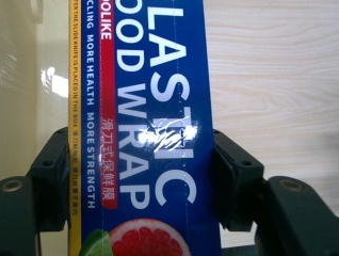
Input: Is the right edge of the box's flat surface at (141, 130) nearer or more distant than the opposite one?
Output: More distant.
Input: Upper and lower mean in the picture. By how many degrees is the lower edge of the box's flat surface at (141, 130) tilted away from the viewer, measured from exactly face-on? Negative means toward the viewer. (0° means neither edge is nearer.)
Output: -8
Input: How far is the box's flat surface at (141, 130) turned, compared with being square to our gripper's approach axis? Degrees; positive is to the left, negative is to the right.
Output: -3
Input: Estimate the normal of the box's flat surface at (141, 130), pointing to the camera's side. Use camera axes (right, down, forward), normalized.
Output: (0.29, -0.15, -0.95)
